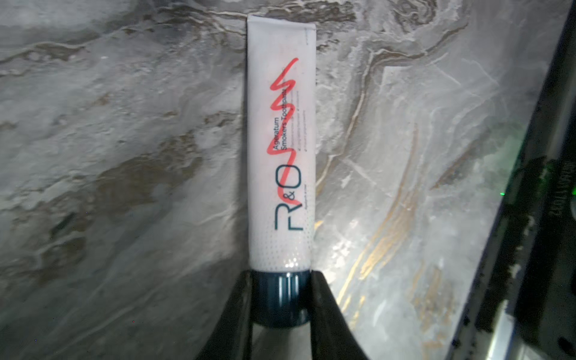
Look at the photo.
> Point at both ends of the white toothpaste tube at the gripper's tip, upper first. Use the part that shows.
(280,16) and (280,327)
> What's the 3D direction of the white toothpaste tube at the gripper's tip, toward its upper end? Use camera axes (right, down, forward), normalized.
[-0.01, -0.97, 0.25]
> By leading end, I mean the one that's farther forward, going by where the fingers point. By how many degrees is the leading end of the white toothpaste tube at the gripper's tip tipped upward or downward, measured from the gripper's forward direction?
up by 47 degrees
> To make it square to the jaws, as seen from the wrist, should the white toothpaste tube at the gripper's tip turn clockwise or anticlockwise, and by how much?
0 degrees
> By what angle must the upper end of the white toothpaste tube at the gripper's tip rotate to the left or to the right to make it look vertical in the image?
0 degrees
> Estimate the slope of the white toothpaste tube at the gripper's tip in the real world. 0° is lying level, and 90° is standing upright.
3 degrees
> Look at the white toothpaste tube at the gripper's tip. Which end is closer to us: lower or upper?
lower
